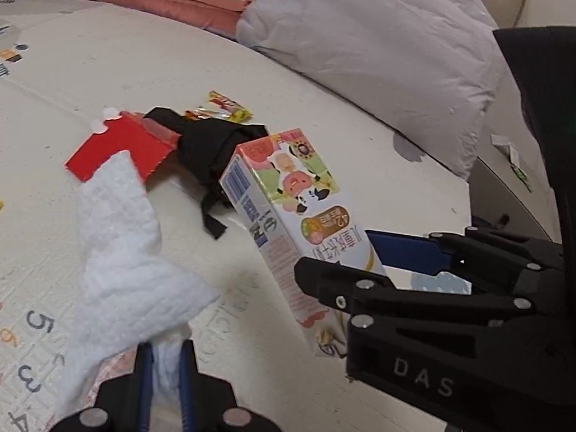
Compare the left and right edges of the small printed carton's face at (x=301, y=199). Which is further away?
right

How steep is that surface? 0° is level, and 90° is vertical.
16 degrees

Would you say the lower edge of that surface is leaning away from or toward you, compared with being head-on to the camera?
toward

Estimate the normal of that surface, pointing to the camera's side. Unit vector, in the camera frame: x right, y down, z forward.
[0.46, -0.37, -0.81]

